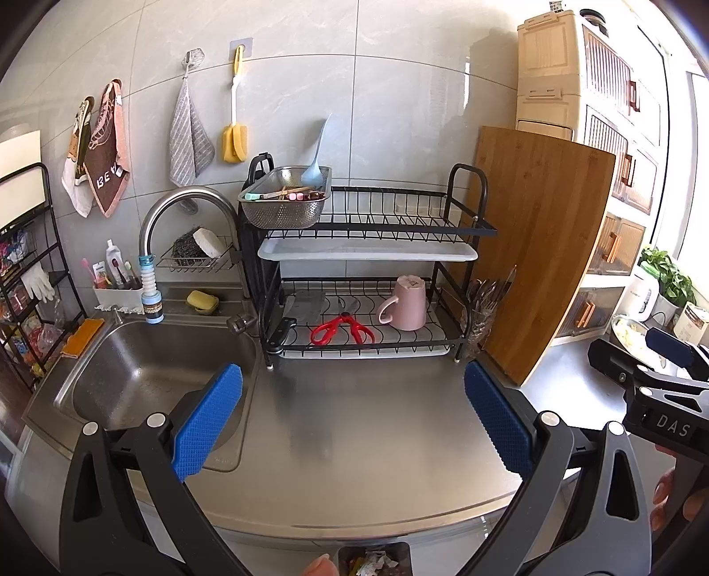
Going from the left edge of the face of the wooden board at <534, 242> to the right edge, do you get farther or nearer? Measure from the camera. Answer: Nearer.
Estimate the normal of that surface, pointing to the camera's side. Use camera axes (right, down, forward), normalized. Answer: (-0.94, 0.07, -0.35)
